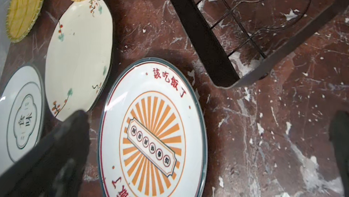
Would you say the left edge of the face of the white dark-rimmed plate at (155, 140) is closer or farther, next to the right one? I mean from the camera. farther
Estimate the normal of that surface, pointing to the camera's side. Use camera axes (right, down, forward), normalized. x=-0.65, y=0.06, z=-0.76
